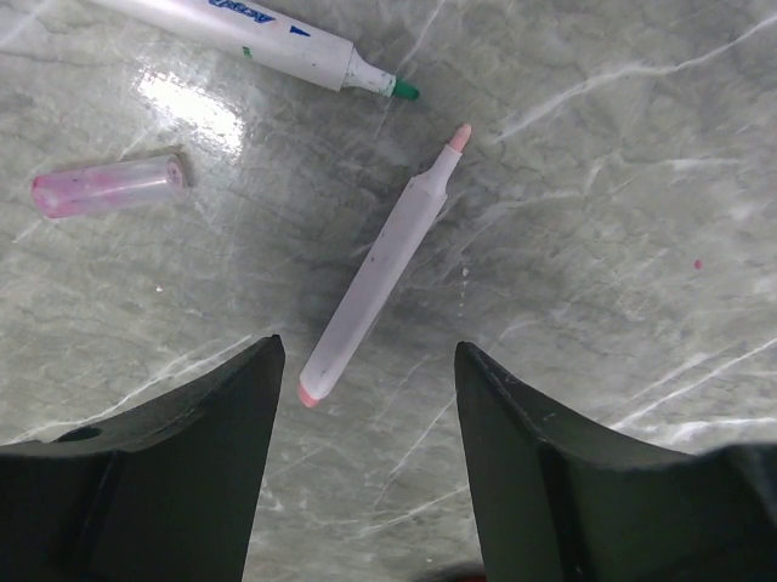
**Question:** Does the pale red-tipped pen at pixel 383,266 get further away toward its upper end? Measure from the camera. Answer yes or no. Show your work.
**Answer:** Ends: upper 467,124; lower 302,404
Axis, lower to upper (right, down, forward): x=0.47, y=-0.78, z=-0.42
Result: no

